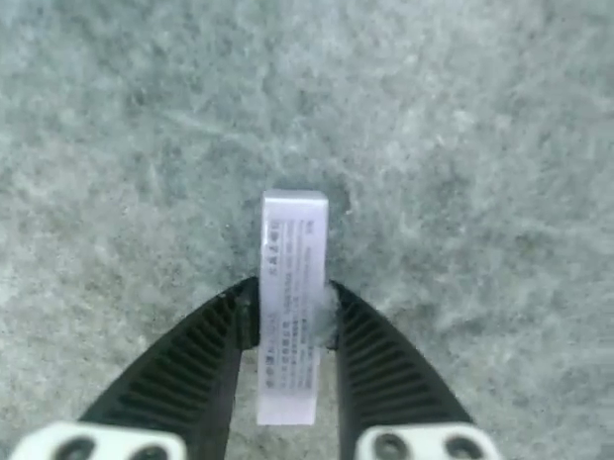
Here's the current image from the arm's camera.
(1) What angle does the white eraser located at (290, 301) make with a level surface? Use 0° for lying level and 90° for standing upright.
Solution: 0 degrees
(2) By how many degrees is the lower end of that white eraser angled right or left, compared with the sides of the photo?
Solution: Left by 3 degrees
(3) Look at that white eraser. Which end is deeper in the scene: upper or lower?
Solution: Lower
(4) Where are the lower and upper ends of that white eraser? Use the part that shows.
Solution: (283, 425) and (296, 190)
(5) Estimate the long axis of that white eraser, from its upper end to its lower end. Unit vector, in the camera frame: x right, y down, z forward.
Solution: x=-0.06, y=0.94, z=0.34
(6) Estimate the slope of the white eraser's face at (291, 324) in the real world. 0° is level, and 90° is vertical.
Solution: 1 degree
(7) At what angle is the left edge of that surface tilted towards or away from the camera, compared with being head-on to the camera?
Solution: Away by 3 degrees
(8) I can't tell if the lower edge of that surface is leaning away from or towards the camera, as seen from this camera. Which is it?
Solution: Away
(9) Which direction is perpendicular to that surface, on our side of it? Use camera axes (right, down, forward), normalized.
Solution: x=-0.02, y=0.33, z=-0.95
